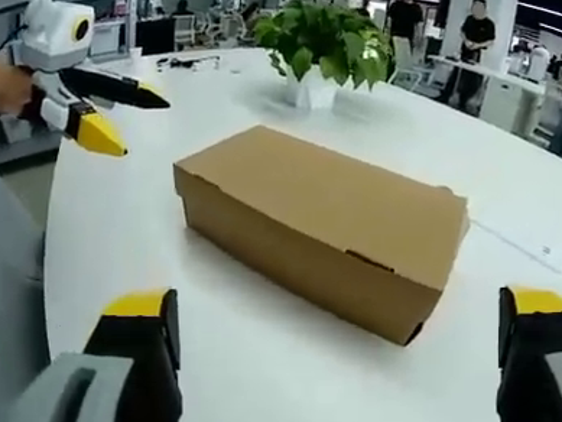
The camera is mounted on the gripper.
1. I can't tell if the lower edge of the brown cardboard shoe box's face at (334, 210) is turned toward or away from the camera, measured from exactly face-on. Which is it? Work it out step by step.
Normal (right, down, forward): x=0.03, y=-0.80, z=-0.61
Result: toward
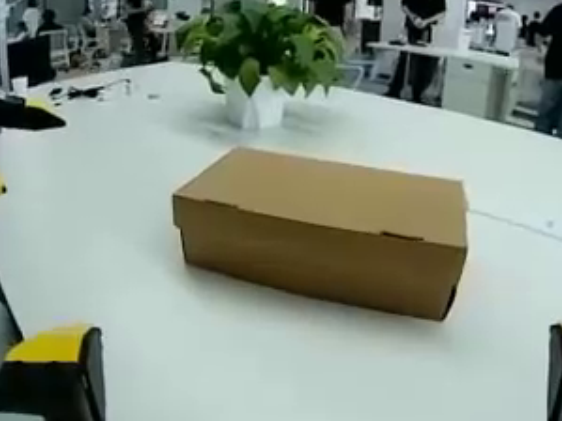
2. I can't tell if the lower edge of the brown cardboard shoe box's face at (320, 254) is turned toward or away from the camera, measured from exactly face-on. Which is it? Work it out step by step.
Normal (right, down, forward): x=-0.37, y=0.47, z=-0.80
Result: away
